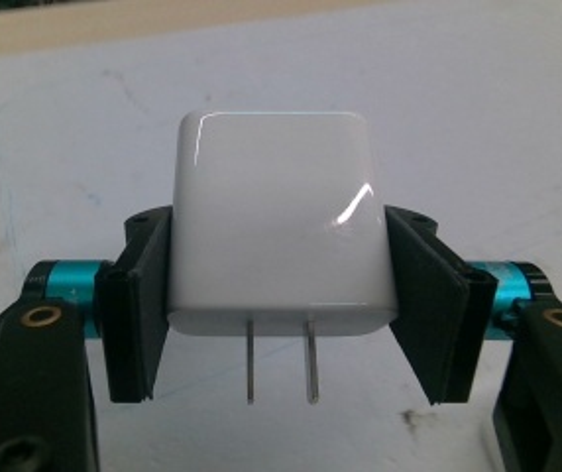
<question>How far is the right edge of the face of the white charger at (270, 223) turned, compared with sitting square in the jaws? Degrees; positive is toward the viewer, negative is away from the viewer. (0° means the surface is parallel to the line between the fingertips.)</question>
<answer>0</answer>
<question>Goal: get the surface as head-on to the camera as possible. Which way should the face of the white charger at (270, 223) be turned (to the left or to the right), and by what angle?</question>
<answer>turn it left by 4 degrees</answer>
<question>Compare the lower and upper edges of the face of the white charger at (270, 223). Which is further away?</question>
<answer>upper</answer>
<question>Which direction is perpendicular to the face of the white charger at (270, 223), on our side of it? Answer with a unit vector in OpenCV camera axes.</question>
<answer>(0.09, -0.41, -0.91)</answer>
